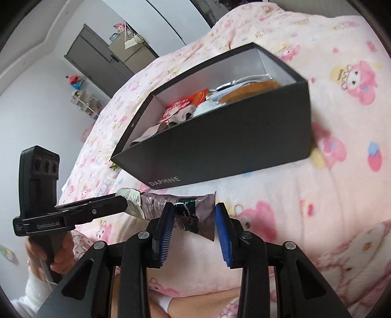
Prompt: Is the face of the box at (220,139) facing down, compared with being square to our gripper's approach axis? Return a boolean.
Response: true

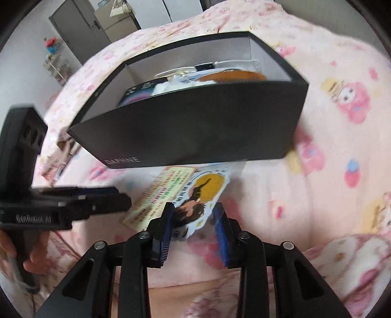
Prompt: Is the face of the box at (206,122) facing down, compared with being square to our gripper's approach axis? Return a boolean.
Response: true

